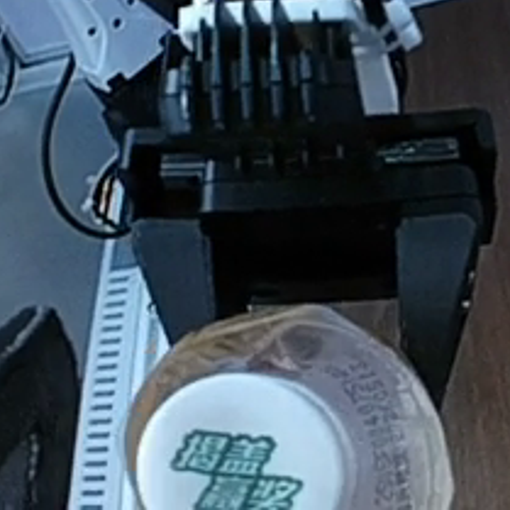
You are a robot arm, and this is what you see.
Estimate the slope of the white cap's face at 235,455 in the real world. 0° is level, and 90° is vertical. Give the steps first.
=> Normal (right, down, forward): (-0.12, -0.31, -0.94)
Up: (-0.35, -0.52, -0.78)
Result: 21°.
